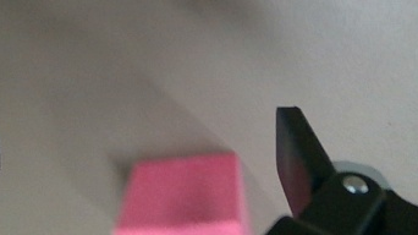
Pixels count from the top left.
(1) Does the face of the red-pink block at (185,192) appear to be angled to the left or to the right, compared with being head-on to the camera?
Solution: left
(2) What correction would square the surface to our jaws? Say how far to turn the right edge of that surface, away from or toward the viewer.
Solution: turn it 10 degrees away from the viewer
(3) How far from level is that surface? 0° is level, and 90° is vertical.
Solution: 89 degrees
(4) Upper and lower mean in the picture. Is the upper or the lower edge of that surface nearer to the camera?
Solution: lower
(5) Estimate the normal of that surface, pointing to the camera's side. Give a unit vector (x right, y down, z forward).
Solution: (-0.17, -0.89, -0.43)
